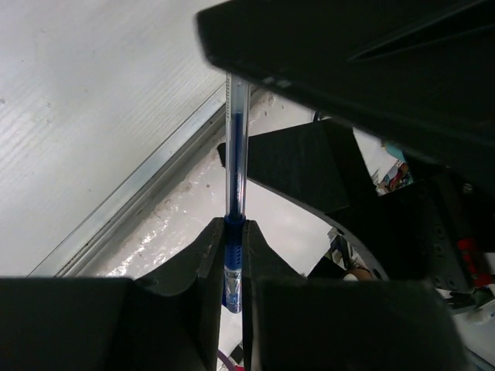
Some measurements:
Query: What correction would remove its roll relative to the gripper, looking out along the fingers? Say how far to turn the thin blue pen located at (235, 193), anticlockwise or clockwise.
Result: Turn it anticlockwise by 2 deg
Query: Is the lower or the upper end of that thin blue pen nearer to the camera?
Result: The upper end
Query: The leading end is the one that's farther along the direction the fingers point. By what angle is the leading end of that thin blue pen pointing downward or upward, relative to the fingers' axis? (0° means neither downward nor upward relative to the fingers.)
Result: Upward by 68 deg
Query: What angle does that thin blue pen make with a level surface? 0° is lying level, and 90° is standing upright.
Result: 7 deg
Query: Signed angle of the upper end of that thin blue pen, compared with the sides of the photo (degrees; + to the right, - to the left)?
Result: 2
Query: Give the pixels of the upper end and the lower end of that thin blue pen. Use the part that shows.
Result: (238, 73) and (232, 313)
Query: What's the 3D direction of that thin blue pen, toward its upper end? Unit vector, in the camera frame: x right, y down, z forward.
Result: (0.04, -0.88, -0.46)
